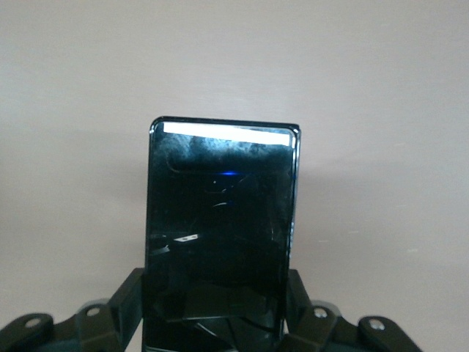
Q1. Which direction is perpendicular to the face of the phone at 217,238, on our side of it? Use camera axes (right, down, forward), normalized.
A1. x=-0.01, y=0.07, z=-1.00

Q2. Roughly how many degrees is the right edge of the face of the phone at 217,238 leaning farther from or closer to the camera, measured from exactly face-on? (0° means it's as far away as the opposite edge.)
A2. Closer to the camera by 4°

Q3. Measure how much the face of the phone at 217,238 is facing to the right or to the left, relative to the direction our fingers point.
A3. To the left by 1°

